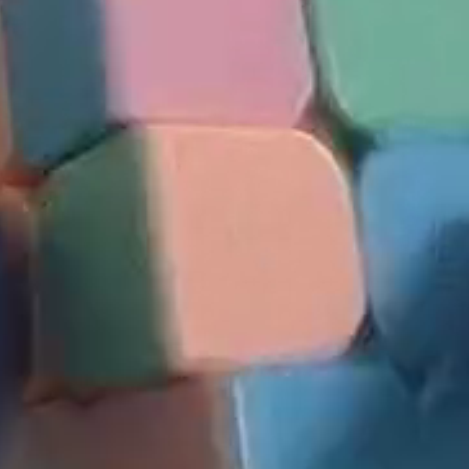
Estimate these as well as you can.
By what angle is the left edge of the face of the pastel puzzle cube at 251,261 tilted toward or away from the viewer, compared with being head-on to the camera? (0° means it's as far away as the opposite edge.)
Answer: 25° toward.
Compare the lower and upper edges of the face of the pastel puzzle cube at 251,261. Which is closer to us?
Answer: Lower.
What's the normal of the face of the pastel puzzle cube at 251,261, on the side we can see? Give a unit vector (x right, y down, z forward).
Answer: (0.40, -0.27, -0.87)
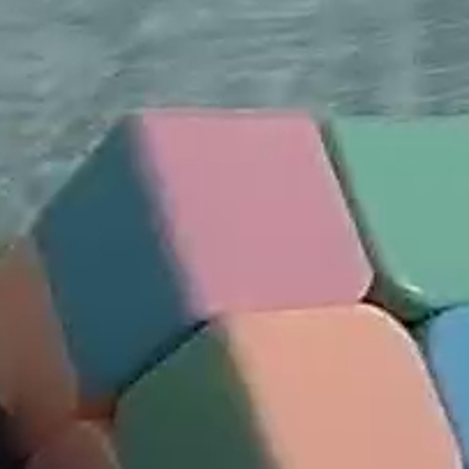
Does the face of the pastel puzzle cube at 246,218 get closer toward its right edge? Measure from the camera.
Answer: No.
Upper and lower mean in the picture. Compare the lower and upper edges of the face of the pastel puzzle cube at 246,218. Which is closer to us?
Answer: Lower.
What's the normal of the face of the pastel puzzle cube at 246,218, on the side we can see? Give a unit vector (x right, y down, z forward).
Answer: (0.40, -0.56, -0.73)
